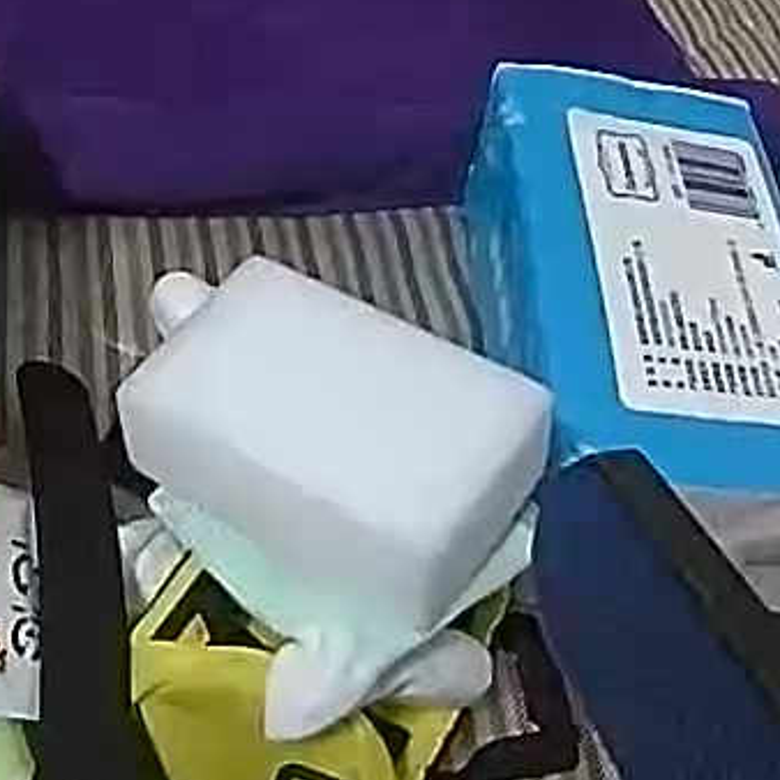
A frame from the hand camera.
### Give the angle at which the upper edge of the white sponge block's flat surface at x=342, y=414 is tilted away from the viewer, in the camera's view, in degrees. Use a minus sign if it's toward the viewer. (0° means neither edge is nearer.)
35

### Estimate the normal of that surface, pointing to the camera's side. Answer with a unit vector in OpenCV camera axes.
x=0.01, y=-0.59, z=-0.81

